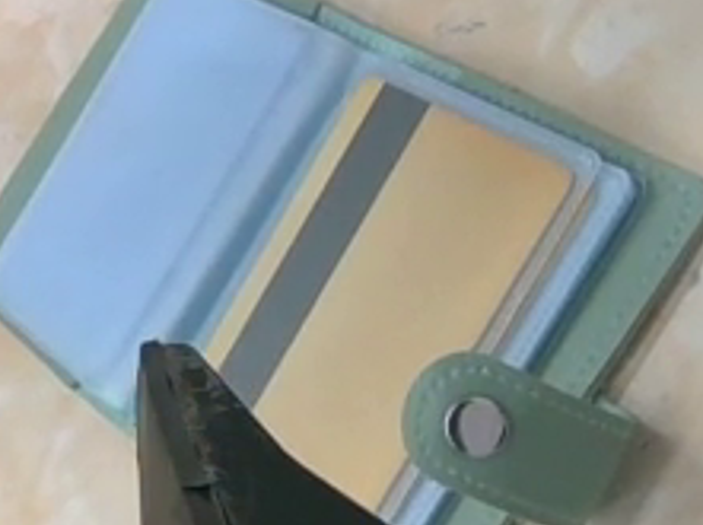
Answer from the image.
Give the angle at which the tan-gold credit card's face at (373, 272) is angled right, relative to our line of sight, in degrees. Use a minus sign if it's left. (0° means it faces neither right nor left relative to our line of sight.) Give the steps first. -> Normal (right, down, forward): [-0.52, -0.27, -0.81]
Result: -32
